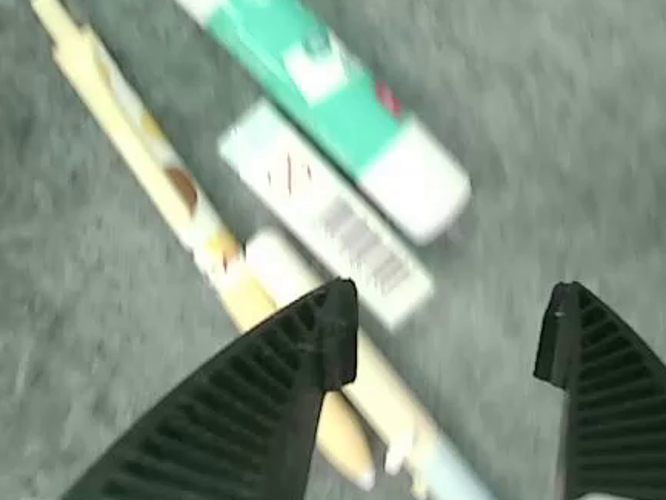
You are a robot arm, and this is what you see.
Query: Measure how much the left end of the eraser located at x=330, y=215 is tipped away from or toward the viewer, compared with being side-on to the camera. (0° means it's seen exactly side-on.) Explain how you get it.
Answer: Ends: left x=235, y=123; right x=421, y=305
Axis, right to left (right, down, forward): x=-0.68, y=-0.66, z=-0.31
Result: toward by 17 degrees
